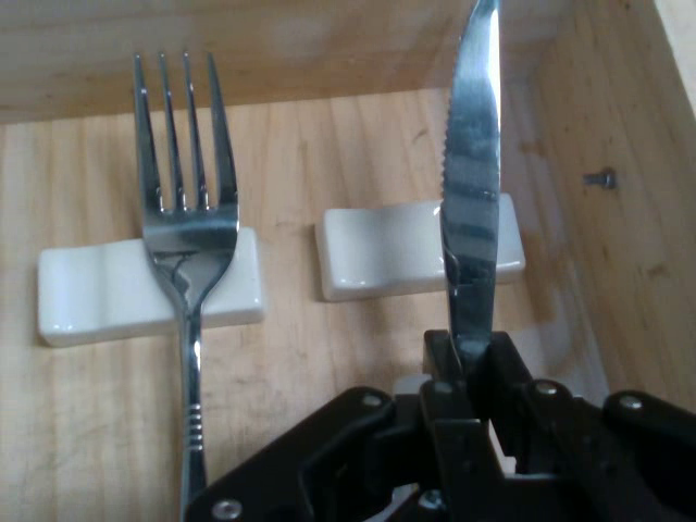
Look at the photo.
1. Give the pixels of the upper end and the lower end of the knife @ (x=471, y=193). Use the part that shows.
(x=479, y=0) and (x=466, y=373)
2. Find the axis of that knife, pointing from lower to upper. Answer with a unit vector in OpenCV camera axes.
[0.00, -0.99, -0.15]
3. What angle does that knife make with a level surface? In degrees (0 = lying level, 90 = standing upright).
28 deg
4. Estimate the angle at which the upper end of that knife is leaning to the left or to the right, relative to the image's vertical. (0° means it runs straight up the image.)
2 deg to the right
